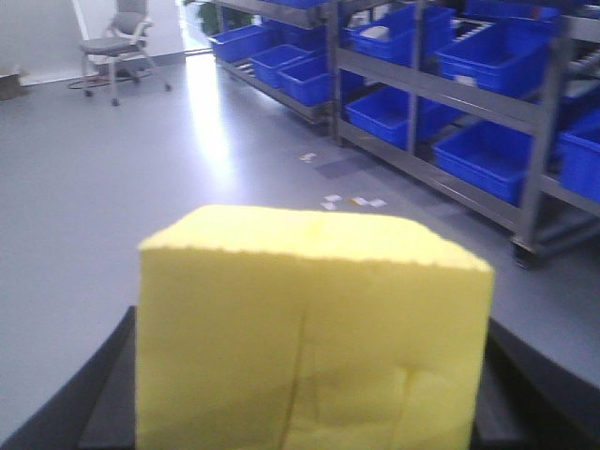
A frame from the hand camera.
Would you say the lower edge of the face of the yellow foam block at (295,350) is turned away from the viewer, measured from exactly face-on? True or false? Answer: true
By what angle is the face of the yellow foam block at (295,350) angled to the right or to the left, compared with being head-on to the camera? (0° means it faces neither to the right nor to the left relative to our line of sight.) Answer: 2 deg left
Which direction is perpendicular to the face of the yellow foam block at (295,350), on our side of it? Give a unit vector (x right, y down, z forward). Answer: (-0.02, 0.21, -0.98)
